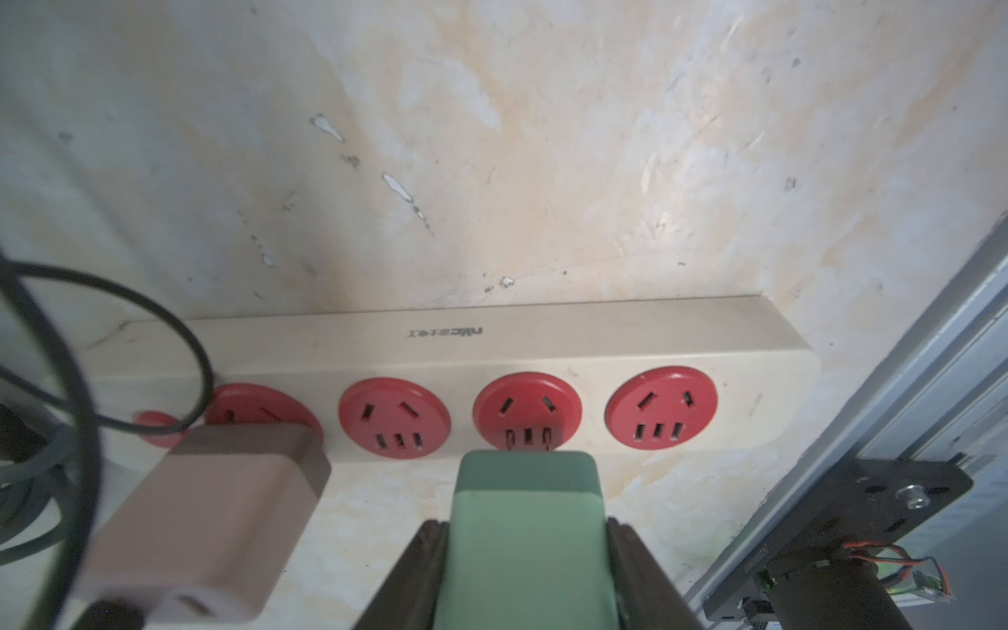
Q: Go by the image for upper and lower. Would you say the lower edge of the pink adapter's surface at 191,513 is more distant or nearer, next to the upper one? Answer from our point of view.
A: Nearer
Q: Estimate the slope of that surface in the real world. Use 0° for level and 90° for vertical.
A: 89 degrees
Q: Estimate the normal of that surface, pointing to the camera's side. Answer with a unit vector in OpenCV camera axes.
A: (-0.05, -0.81, -0.59)
